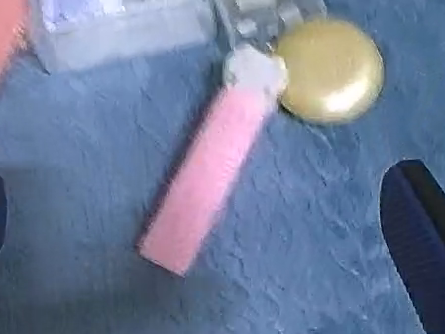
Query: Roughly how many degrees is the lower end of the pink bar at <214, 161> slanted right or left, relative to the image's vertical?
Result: 27° left.
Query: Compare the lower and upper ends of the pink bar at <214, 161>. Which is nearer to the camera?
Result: The lower end.
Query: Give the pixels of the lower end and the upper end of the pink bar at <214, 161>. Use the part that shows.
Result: <159, 267> and <267, 55>
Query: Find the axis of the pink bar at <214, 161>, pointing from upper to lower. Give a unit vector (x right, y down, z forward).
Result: x=-0.43, y=0.88, z=-0.21
